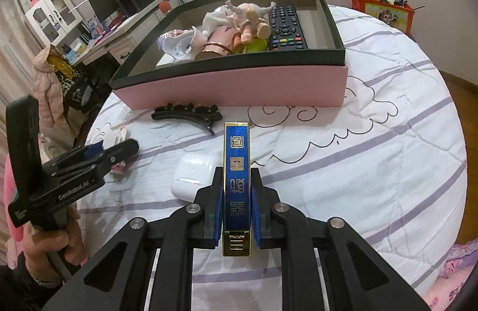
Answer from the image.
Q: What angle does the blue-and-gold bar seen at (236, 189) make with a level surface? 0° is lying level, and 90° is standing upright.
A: 15 degrees
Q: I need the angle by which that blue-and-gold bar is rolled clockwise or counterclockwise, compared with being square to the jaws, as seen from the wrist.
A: 1 degree counterclockwise
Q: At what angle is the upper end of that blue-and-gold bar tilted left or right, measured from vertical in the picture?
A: 0 degrees
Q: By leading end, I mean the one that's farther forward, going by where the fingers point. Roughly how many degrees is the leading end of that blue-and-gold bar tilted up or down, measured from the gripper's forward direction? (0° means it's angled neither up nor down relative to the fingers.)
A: 57 degrees up
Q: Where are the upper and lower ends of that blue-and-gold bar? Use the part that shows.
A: (236, 122) and (237, 256)
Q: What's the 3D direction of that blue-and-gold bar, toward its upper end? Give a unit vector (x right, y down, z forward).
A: [-0.01, -0.99, 0.17]
